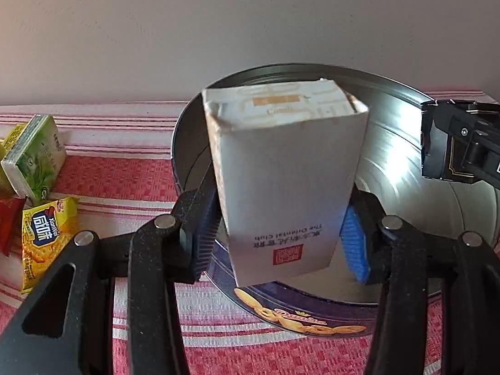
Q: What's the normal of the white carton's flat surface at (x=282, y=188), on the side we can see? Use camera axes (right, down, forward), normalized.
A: [0.17, 0.66, -0.73]
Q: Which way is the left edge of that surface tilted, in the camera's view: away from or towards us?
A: towards
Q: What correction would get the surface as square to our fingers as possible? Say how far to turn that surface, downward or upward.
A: turn it up by 8 degrees
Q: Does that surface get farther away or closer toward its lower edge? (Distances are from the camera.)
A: farther away
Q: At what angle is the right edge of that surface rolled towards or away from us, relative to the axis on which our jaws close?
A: away by 13 degrees
